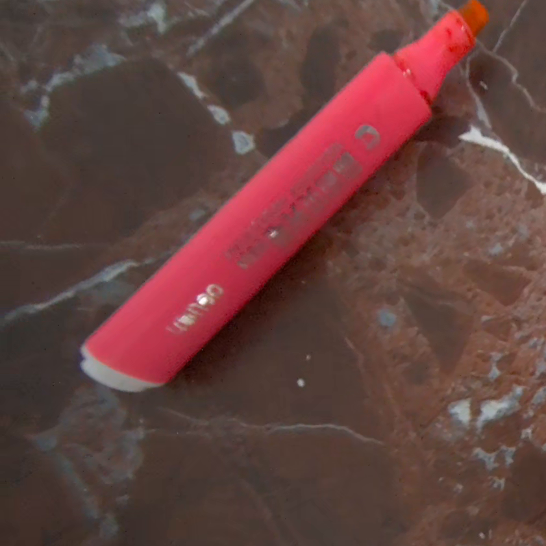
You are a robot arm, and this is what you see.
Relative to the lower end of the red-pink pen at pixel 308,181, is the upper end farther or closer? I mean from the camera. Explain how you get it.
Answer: Ends: upper 483,6; lower 106,385
Axis, lower to upper (right, down, forward): (0.63, -0.73, -0.27)
Result: closer
